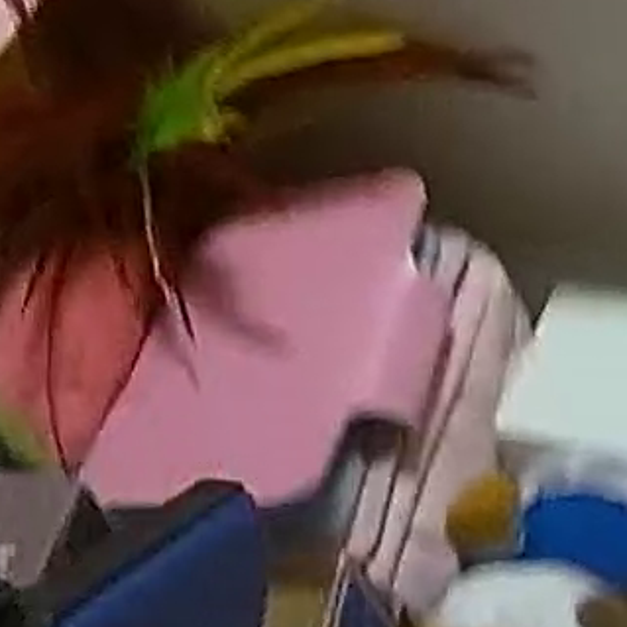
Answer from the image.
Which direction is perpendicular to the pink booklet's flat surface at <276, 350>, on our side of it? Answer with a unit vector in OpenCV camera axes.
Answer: x=-0.40, y=-0.67, z=-0.63
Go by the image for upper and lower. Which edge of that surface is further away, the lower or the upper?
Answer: upper
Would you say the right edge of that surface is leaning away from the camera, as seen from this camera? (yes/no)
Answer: no
